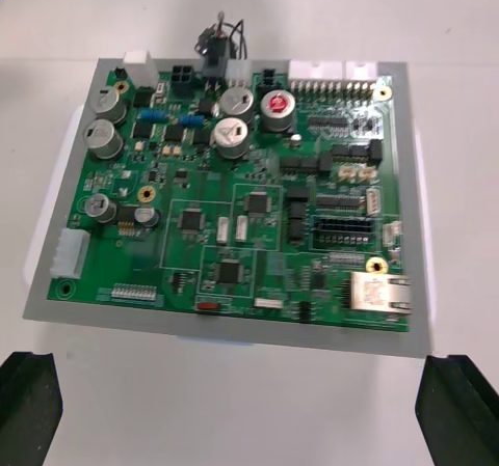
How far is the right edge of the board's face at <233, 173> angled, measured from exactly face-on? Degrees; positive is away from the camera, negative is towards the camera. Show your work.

Normal (right, down, forward): x=-0.09, y=-0.27, z=-0.96
Result: -8

